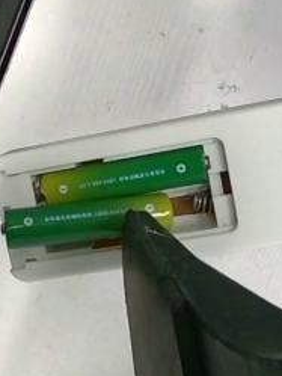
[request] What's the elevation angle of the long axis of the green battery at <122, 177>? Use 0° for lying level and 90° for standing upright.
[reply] 17 degrees.
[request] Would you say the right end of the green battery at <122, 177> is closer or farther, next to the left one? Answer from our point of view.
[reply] Closer.
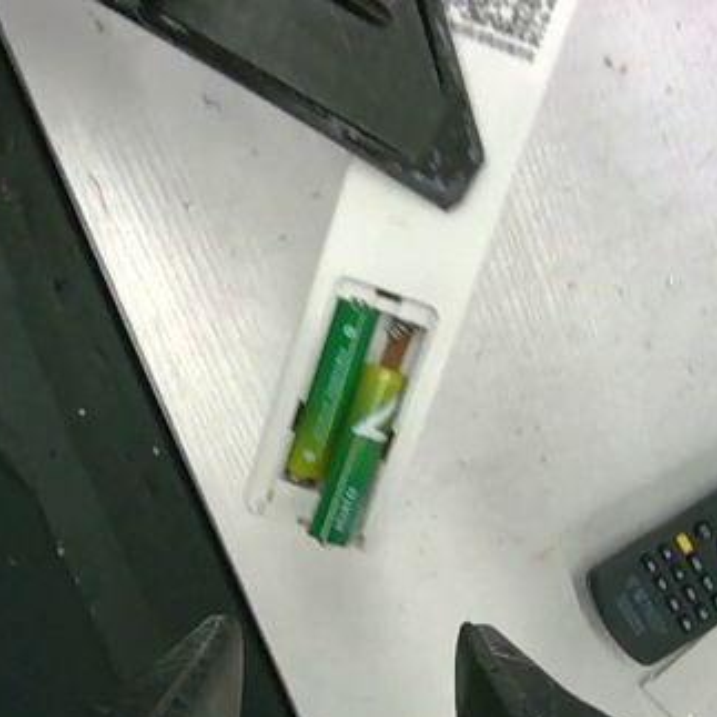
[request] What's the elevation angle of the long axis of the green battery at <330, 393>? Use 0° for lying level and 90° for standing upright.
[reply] 7 degrees.
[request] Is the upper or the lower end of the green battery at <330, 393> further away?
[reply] Lower.
